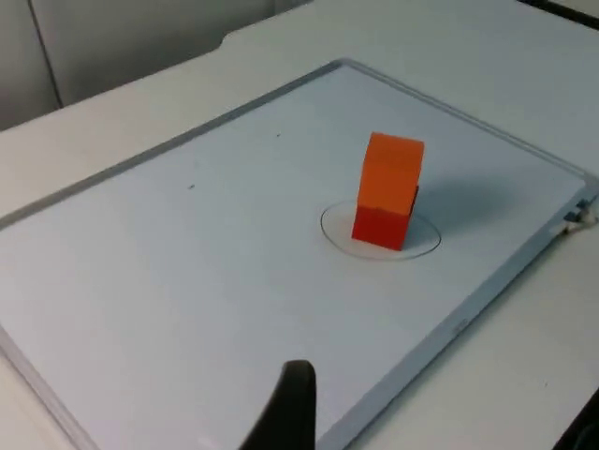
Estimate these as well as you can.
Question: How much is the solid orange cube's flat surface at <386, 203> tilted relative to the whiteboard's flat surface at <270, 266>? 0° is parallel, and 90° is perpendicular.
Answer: 90 degrees

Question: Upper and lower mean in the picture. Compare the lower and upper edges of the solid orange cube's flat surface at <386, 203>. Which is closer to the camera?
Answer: Upper

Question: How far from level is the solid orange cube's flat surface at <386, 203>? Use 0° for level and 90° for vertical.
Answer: 90 degrees

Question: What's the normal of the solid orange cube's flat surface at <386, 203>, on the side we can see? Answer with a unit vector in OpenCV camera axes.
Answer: (-0.31, 0.64, -0.71)

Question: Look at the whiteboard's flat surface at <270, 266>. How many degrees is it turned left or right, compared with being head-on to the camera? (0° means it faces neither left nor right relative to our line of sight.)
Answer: 0 degrees

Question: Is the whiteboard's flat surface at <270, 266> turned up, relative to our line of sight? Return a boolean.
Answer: True

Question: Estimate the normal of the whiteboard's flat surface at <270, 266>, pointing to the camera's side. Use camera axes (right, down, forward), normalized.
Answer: (0.03, -0.73, -0.68)

